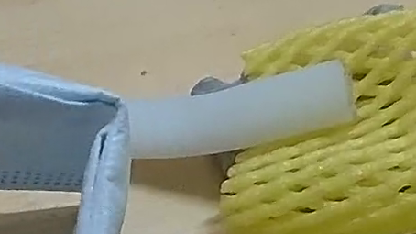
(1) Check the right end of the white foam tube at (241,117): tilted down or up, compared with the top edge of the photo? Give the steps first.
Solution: Ends: right (354,94); left (128,141)
Result: up
